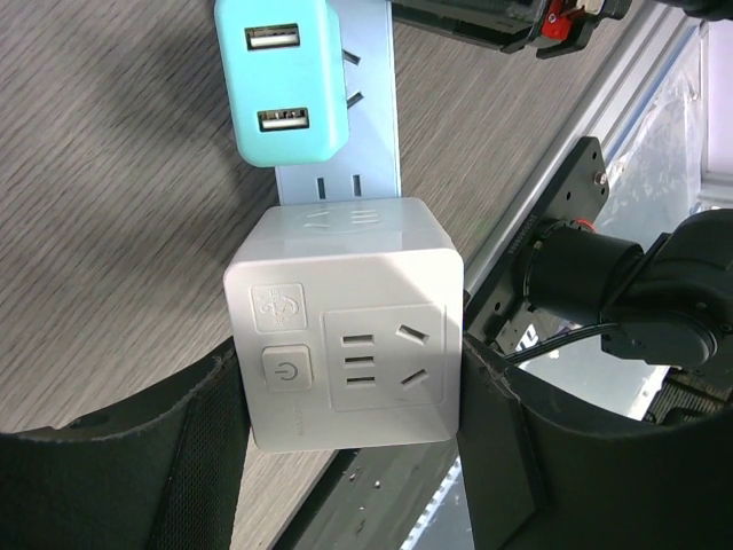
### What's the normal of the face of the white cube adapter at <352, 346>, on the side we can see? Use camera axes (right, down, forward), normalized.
(0.05, 0.32, -0.95)

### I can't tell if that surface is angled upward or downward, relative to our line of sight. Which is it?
Downward

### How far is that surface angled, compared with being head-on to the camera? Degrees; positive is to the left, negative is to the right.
-1

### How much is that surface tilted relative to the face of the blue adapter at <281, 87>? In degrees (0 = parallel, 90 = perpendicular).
6 degrees

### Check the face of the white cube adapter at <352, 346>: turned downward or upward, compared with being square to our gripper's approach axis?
Upward

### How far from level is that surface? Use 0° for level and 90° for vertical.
37 degrees

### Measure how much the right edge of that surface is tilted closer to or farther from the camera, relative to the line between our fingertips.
Farther from the camera by 2 degrees

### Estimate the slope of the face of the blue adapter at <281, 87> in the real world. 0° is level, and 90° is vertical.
37 degrees

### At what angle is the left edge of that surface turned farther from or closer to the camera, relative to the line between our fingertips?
Closer to the camera by 2 degrees

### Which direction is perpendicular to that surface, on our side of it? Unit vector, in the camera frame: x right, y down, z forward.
(0.04, 0.42, -0.91)

